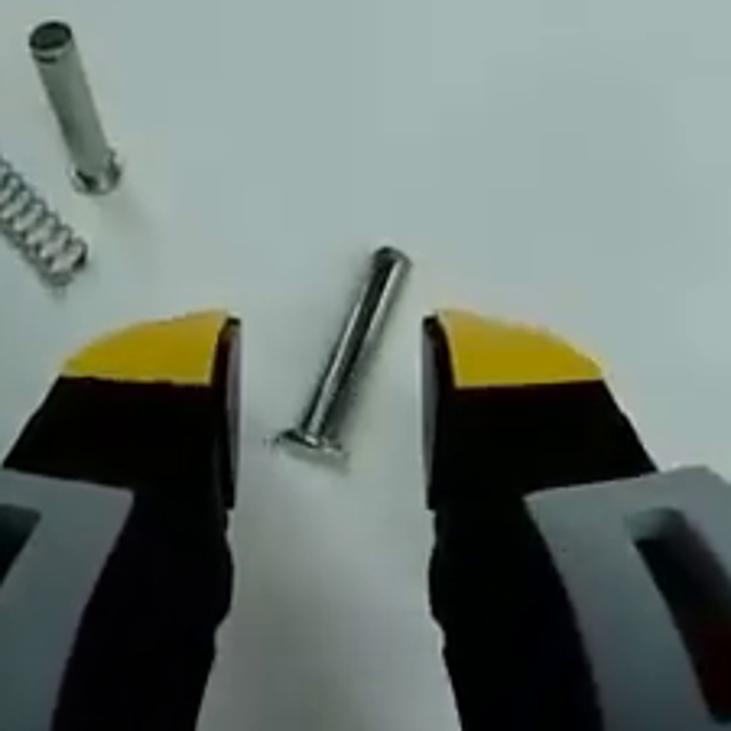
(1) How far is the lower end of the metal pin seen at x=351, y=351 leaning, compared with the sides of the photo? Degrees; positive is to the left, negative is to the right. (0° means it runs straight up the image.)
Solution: 23
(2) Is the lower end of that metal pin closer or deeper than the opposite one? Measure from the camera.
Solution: Closer.
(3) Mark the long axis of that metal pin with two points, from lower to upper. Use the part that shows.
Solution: x=306, y=451 and x=393, y=249
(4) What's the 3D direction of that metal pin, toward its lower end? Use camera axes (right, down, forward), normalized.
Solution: [-0.35, 0.89, -0.31]
